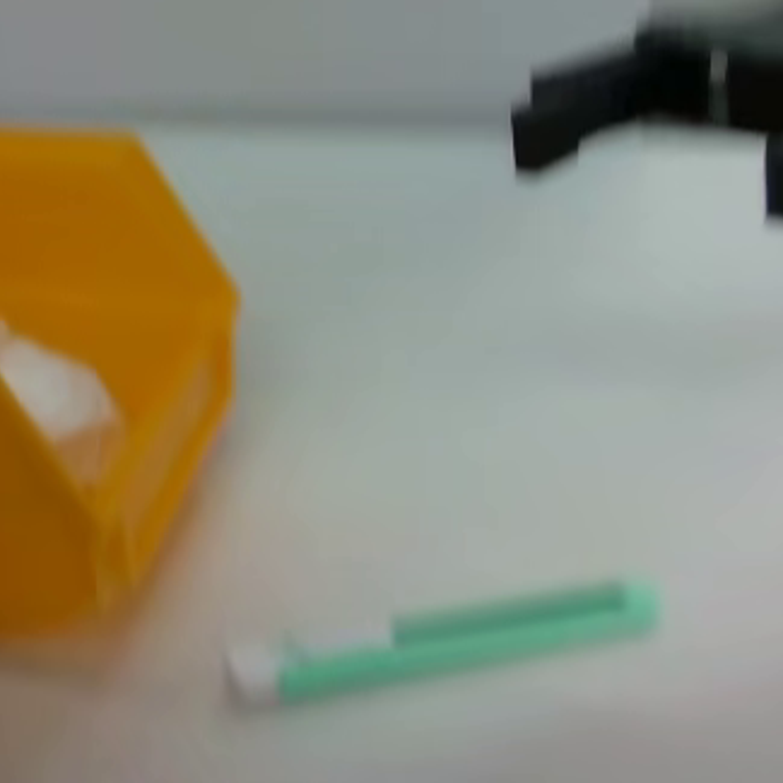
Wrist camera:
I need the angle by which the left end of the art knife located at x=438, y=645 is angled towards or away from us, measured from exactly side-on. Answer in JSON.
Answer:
{"direction": "towards", "degrees": 20}
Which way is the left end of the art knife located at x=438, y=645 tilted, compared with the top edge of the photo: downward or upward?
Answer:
down
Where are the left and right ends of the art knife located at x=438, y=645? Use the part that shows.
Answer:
x=230, y=689 and x=657, y=599
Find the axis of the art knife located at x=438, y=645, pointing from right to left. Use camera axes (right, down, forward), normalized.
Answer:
(-0.92, 0.18, -0.35)
